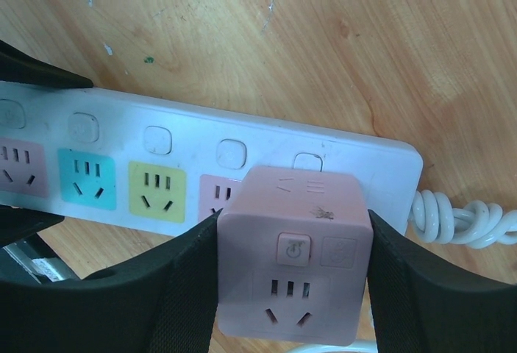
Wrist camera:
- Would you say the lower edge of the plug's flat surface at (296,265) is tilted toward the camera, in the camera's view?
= no
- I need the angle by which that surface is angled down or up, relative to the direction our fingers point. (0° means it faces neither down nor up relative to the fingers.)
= 39 degrees up
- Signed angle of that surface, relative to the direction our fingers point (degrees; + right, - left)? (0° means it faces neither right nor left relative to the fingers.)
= -2
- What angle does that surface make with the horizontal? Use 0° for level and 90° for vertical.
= 8 degrees
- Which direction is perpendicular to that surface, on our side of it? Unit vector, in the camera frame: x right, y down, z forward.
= (-0.18, 0.18, -0.97)
